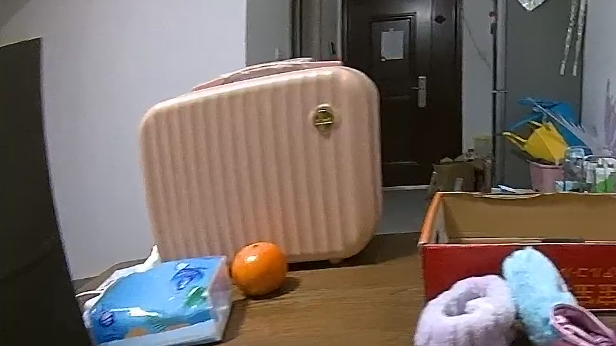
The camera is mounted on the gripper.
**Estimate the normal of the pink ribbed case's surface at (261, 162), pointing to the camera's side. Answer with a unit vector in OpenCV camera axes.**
[-0.24, 0.16, -0.96]

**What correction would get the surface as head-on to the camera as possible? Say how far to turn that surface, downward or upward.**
Turn it 8° upward

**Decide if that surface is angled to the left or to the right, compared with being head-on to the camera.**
To the left

